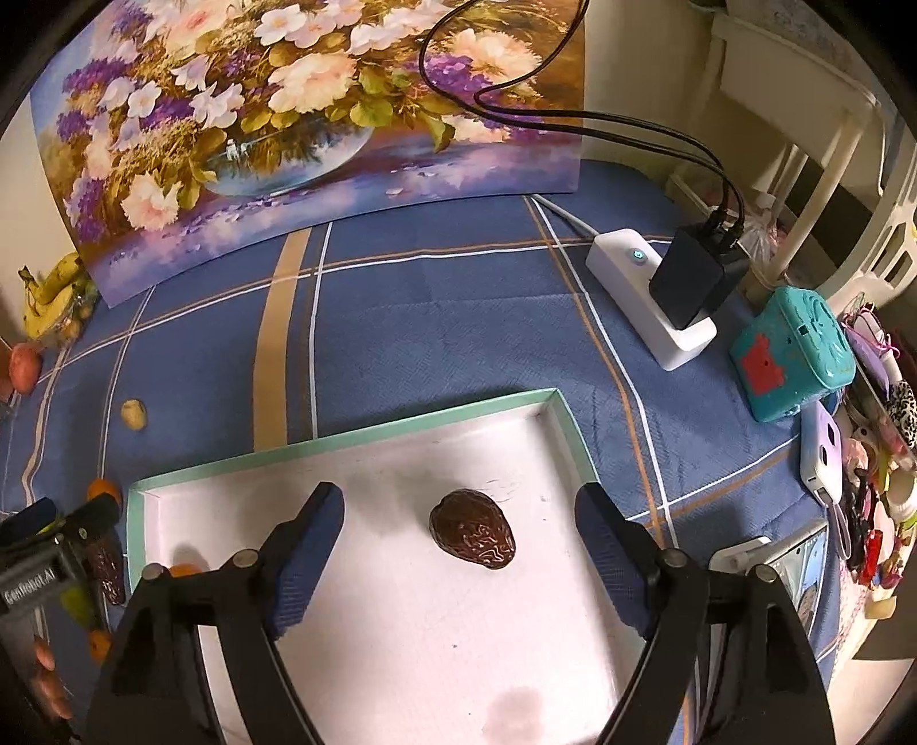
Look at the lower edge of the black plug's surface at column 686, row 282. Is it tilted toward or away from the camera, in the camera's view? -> Away.
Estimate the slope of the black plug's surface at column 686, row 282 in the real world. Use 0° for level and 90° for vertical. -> 87 degrees.
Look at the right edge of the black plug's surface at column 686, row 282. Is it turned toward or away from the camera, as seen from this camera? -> Toward.
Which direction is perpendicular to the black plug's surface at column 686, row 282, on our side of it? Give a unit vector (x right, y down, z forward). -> x=-0.90, y=0.42, z=-0.15
